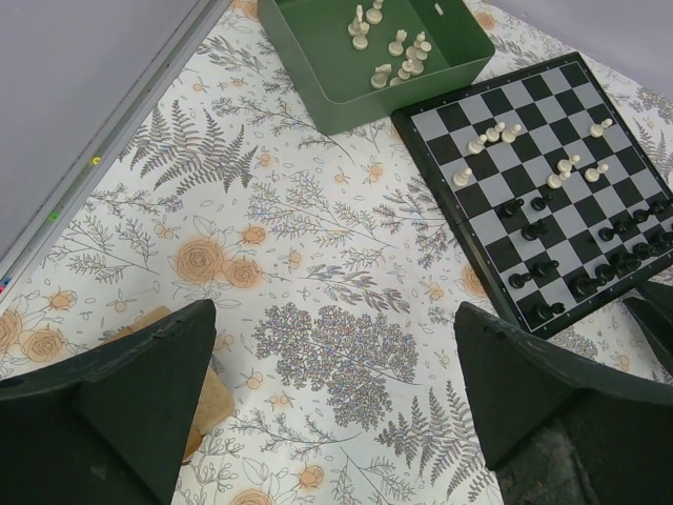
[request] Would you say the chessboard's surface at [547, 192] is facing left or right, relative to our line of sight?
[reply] Right
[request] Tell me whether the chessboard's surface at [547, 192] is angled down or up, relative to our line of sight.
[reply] Up
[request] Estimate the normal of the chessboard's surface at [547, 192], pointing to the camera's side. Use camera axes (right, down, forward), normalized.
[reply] (0.17, -0.28, -0.94)
